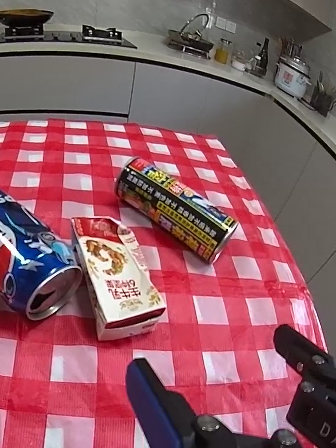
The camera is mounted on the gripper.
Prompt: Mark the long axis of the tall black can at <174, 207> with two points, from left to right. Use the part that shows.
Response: <120, 171> and <225, 247>

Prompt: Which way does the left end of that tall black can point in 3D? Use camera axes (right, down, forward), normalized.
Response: x=-0.79, y=-0.57, z=0.22

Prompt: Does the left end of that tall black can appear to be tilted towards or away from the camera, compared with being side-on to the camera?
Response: Away from the camera.

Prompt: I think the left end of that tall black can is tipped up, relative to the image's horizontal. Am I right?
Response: Yep.

